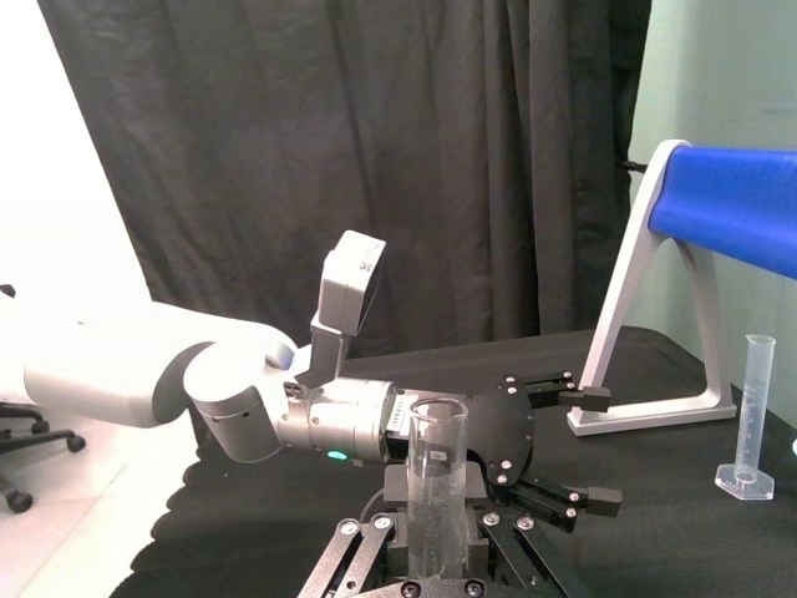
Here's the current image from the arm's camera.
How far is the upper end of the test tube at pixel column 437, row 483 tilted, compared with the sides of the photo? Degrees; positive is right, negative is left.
1
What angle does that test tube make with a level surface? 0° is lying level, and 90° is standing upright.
69°
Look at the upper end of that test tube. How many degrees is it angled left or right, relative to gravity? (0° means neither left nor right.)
9° right
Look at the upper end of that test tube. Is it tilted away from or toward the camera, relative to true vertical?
away
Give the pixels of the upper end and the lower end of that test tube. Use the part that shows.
column 439, row 397 and column 435, row 580
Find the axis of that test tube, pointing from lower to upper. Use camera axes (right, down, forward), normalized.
[0.02, -1.00, 0.00]
